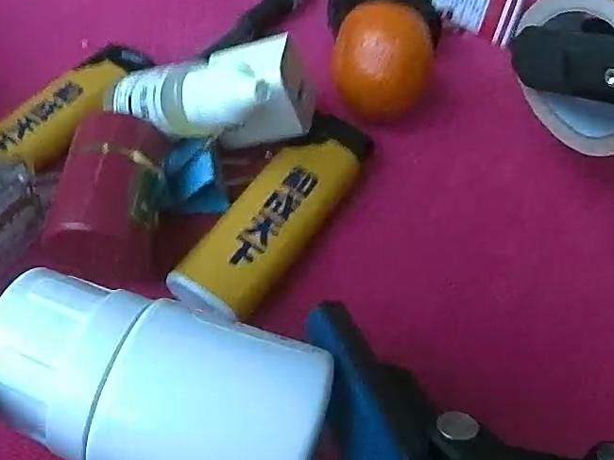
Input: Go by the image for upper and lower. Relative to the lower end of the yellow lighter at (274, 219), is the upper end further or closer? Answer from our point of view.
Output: Further
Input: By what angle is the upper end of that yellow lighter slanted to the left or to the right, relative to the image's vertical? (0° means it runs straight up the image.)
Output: 40° right
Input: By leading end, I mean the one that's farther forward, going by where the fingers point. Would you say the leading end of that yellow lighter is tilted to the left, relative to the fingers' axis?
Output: Nope
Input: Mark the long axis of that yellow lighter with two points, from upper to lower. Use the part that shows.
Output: (352, 123) and (193, 313)
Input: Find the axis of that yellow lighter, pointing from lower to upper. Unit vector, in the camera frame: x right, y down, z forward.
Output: (0.51, -0.66, 0.55)
